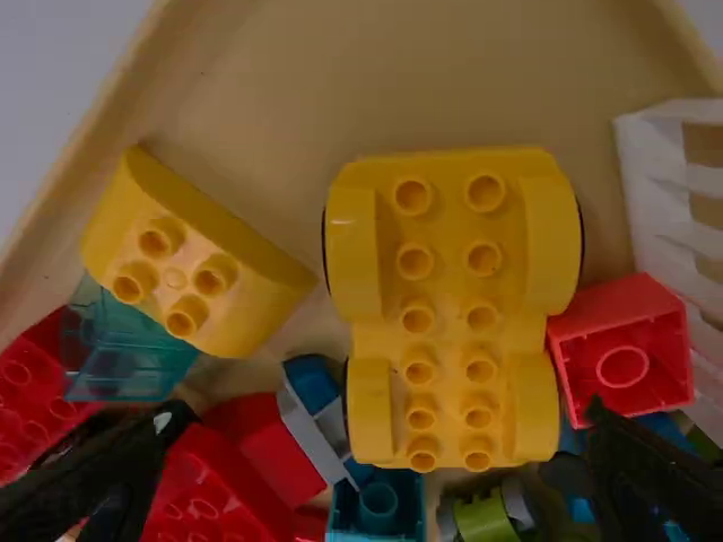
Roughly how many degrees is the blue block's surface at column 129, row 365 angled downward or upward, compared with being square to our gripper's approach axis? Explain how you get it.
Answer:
Normal (right, down, forward): [0.45, 0.46, -0.77]
Fingers: [0.02, -0.43, 0.90]
Result: 6 degrees downward
